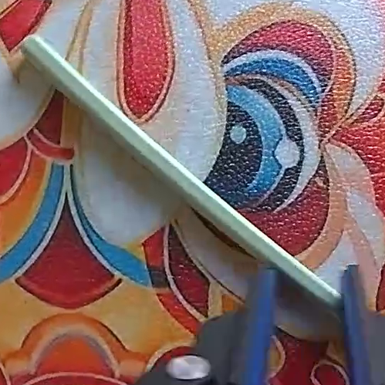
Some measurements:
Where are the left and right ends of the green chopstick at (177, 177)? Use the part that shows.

(25, 38) and (338, 306)

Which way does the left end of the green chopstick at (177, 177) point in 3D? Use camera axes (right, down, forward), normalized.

(-0.76, -0.64, 0.12)

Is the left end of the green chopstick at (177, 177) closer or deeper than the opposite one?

Deeper

